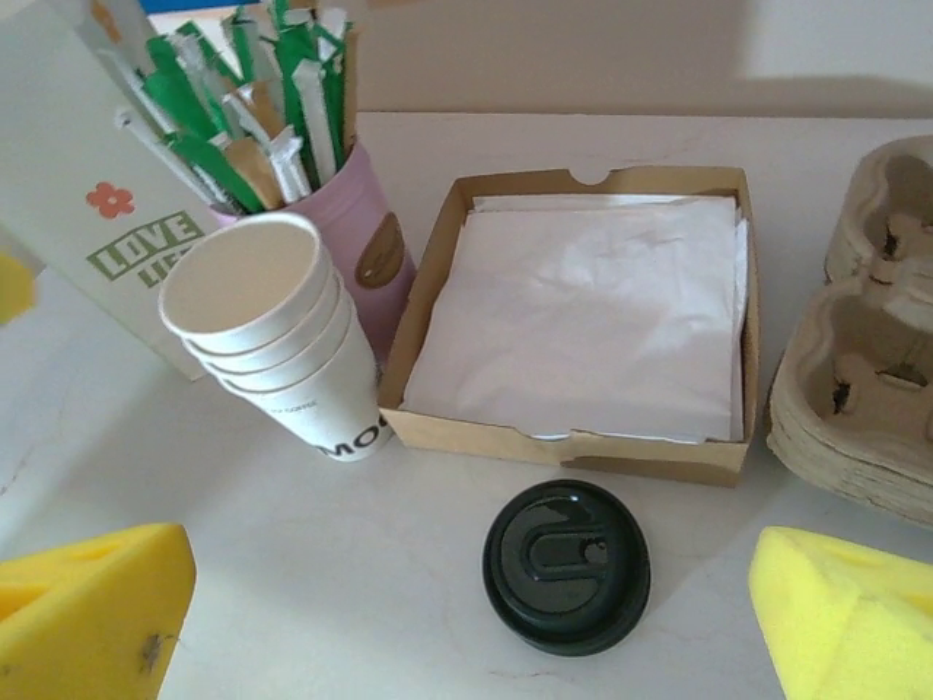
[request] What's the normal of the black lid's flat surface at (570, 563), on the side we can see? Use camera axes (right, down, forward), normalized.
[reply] x=-0.39, y=-0.56, z=-0.73
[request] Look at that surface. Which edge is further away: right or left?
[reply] Left
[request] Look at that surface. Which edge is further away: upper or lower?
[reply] Upper
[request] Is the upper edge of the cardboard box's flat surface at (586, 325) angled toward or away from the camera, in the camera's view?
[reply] Away
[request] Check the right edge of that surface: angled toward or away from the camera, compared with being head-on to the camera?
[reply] Toward
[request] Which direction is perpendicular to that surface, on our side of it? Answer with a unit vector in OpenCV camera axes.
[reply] x=-0.28, y=-0.54, z=-0.80
